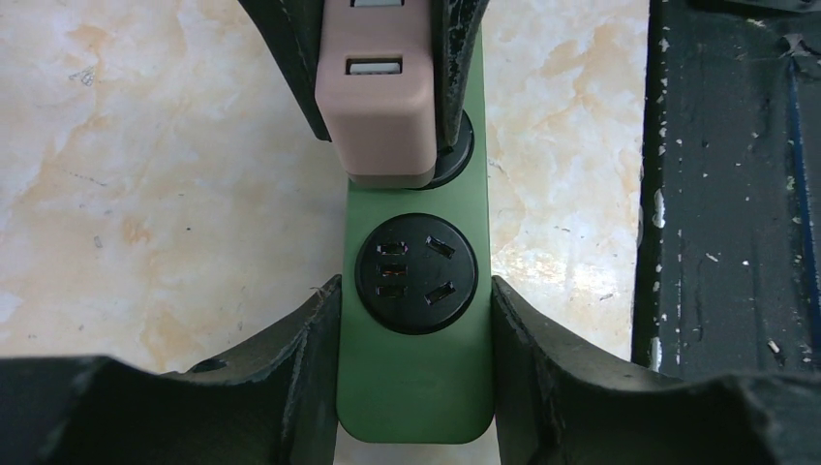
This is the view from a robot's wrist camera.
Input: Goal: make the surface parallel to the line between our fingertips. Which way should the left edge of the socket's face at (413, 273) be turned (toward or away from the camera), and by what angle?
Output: 0°
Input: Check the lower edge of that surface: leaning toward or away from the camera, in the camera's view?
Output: toward
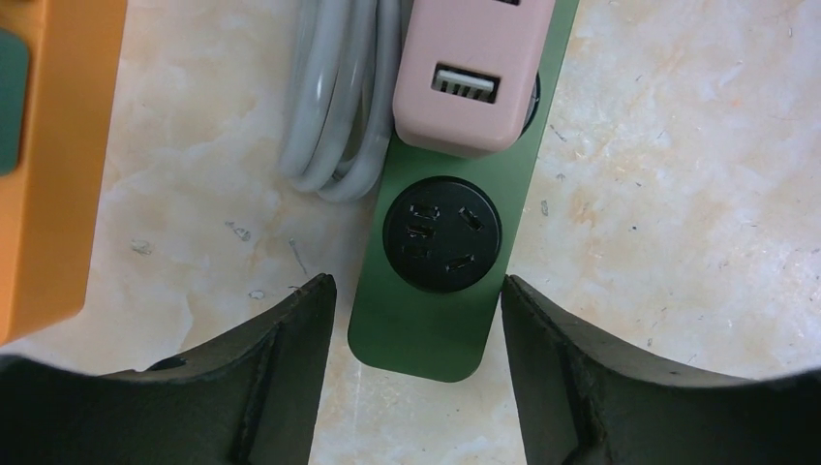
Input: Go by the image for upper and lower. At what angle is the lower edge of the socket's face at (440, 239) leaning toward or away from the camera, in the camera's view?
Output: 11° away
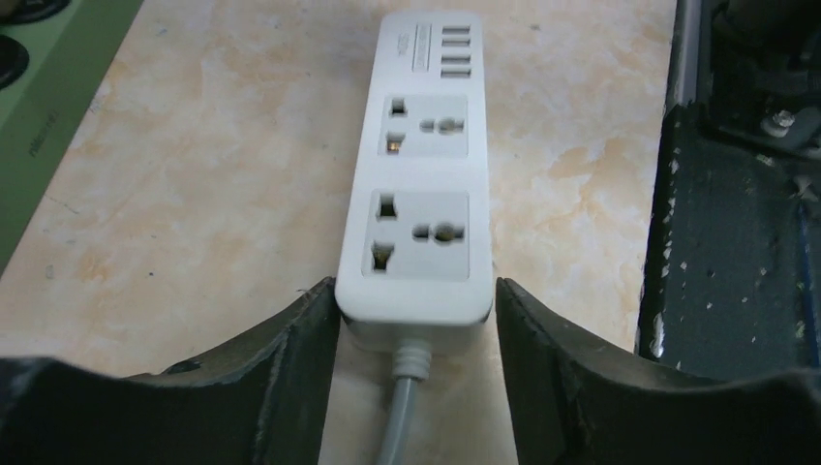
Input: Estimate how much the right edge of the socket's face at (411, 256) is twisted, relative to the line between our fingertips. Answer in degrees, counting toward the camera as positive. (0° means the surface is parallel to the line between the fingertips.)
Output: 1
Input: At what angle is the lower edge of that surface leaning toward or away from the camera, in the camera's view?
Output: 28° toward
